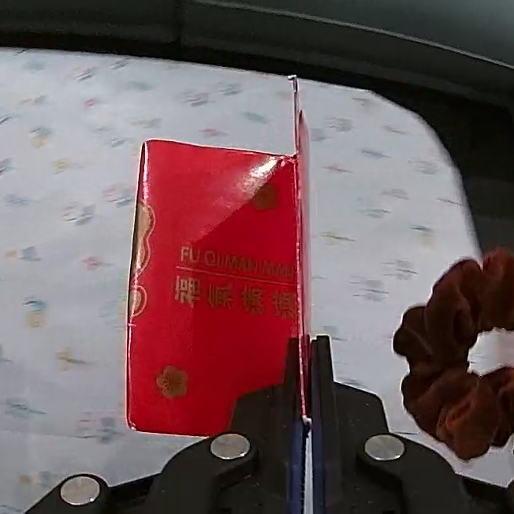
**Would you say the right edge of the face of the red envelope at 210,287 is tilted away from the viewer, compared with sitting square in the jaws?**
Yes

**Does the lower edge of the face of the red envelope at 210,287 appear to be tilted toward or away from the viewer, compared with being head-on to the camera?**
Toward

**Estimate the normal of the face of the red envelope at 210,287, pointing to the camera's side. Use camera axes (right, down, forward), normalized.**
x=0.16, y=-0.21, z=-0.97

